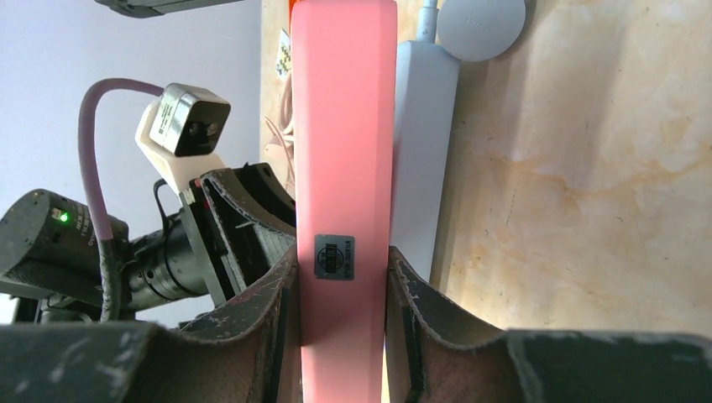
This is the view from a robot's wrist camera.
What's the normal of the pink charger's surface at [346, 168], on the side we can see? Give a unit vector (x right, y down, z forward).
(-0.01, 0.25, -0.97)

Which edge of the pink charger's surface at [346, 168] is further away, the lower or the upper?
lower

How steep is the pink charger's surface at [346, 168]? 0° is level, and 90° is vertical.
64 deg

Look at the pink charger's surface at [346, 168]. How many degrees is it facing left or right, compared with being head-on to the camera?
2 deg left

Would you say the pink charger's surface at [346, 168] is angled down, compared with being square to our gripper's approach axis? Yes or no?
no

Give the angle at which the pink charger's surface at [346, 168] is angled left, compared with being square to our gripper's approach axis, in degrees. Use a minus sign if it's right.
1

